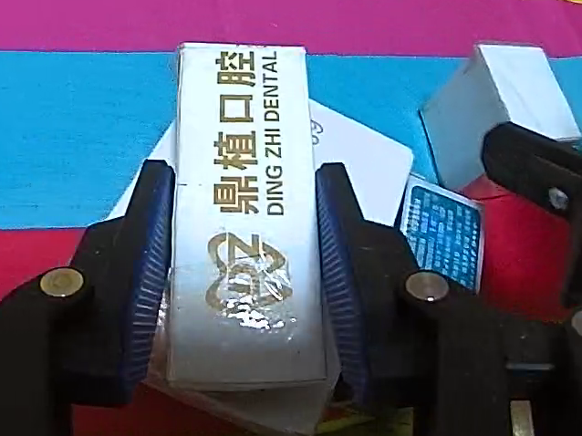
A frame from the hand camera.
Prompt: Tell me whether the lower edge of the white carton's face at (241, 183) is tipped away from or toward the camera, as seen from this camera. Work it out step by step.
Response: Normal (right, down, forward): x=0.12, y=-0.32, z=-0.94
Result: Toward.

